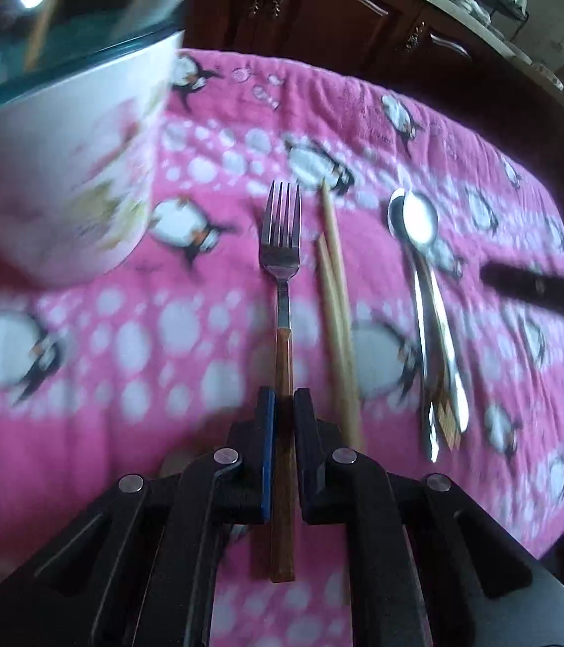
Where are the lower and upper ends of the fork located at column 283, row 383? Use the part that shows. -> column 285, row 581 and column 281, row 181
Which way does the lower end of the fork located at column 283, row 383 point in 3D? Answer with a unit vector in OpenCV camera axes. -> (0.01, 0.88, -0.48)
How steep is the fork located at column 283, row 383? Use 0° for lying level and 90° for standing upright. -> 4 deg.
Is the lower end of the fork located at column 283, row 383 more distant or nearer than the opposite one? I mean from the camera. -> Nearer.
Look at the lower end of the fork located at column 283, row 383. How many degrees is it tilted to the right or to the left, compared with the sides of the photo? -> Right by 1 deg.
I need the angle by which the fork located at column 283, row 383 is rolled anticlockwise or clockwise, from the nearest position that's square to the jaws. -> Anticlockwise by 1 deg.
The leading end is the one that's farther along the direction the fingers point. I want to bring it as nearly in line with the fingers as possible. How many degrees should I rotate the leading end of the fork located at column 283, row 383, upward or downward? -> Turn it down by 47 deg.
